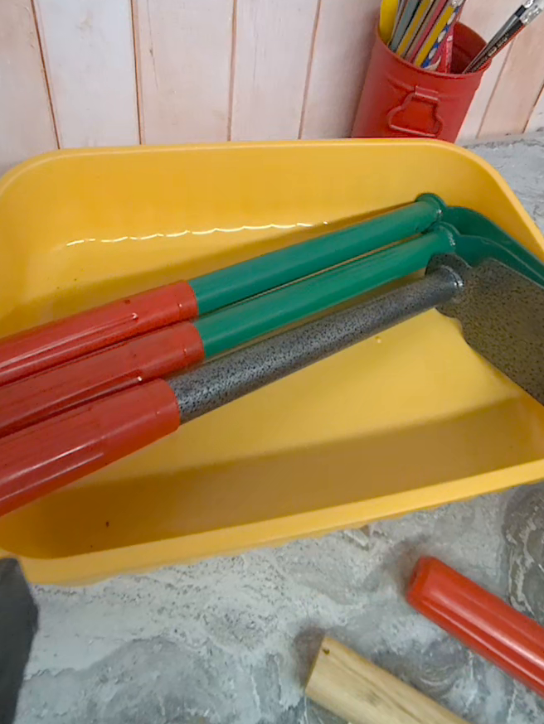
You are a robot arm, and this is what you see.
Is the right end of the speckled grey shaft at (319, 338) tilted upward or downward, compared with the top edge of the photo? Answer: Up.
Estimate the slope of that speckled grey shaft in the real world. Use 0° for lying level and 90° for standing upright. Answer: 11 degrees.
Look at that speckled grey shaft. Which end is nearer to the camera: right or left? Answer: Left.
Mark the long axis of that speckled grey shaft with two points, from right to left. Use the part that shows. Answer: (461, 276) and (174, 402)
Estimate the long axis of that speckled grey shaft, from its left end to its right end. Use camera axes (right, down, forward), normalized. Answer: x=0.79, y=-0.32, z=0.52
